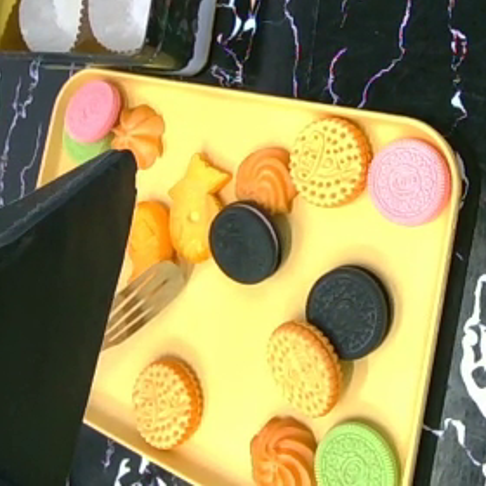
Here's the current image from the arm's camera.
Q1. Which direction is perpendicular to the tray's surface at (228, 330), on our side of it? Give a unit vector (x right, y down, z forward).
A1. x=-0.60, y=0.03, z=-0.80

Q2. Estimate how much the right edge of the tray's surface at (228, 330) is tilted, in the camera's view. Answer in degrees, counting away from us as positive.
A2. -38

